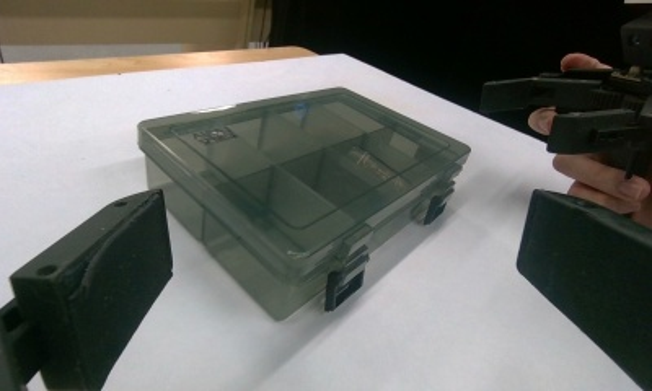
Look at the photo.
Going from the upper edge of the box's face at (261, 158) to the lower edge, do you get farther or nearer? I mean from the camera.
nearer
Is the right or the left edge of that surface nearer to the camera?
the left edge
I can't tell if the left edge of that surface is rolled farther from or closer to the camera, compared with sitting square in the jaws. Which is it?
closer
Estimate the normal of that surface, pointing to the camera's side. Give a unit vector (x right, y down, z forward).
(0.22, -0.82, -0.52)
